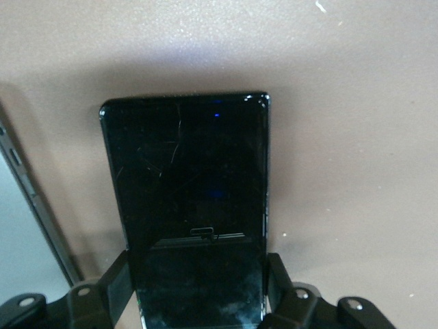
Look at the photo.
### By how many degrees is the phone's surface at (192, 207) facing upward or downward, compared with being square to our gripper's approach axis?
Down by 12°.

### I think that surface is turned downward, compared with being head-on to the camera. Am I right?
Yes.

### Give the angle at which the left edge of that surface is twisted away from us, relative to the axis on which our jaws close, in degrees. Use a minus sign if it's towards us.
-1

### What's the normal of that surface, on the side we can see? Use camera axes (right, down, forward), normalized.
(0.02, 0.31, -0.95)

